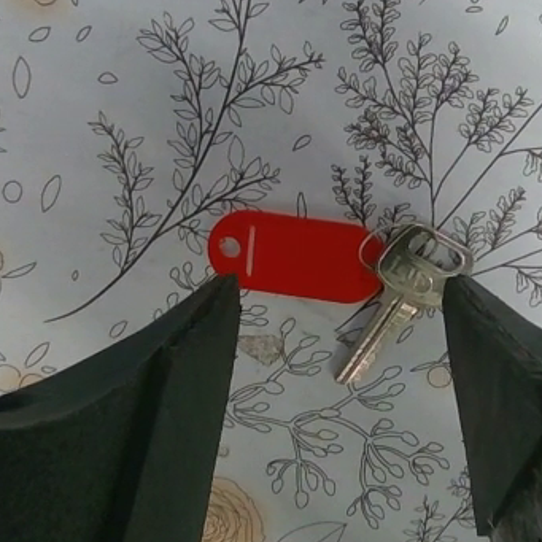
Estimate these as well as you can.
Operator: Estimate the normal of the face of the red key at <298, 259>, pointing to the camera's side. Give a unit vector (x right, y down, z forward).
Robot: [-0.22, 0.27, -0.94]
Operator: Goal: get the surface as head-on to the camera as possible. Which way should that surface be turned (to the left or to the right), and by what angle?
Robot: Turn it 11 degrees right
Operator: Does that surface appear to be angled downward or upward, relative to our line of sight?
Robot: Down
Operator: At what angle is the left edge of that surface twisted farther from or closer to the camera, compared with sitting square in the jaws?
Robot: 6 degrees farther
